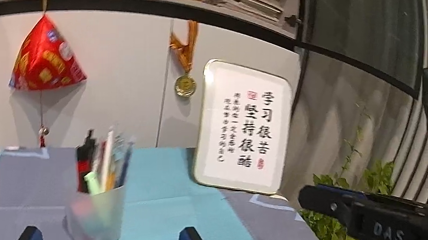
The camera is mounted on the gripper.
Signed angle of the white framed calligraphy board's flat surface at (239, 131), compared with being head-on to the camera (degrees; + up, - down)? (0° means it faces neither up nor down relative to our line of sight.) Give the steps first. Normal (right, down, forward): [0.25, -0.09, -0.96]
Result: 2
